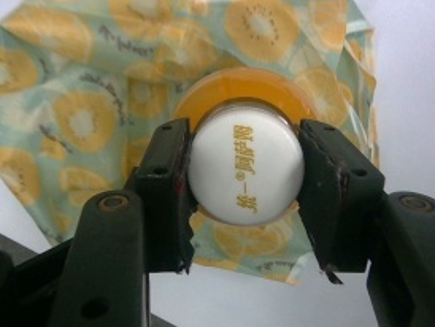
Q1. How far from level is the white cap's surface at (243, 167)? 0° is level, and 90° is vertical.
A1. 7°

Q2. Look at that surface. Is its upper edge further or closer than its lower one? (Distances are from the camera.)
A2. closer

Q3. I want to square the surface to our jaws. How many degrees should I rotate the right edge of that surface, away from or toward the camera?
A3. turn it 5° away from the camera

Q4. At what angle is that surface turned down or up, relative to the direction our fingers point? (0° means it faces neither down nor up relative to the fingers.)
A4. 7° up

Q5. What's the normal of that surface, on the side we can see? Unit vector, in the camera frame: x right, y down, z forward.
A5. (-0.07, 0.26, -0.96)

